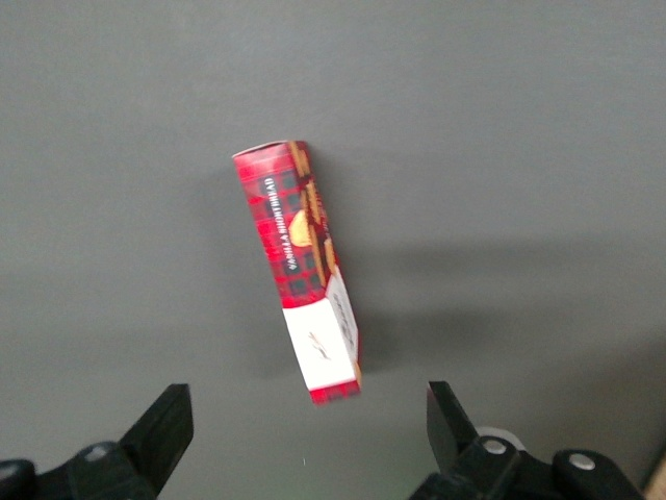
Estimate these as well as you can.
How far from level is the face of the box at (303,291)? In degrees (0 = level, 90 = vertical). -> 4°
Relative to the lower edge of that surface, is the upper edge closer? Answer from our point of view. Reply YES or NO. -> YES
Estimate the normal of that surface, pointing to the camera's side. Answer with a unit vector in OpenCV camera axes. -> x=0.04, y=0.22, z=-0.98
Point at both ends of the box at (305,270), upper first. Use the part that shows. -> (265,144) and (345,396)
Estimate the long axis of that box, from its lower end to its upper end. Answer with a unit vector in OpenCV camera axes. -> x=-0.28, y=-0.94, z=-0.21
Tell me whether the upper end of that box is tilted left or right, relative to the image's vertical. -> left
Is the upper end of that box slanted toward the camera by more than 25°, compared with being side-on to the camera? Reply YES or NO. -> NO
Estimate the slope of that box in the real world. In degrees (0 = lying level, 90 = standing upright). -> 1°
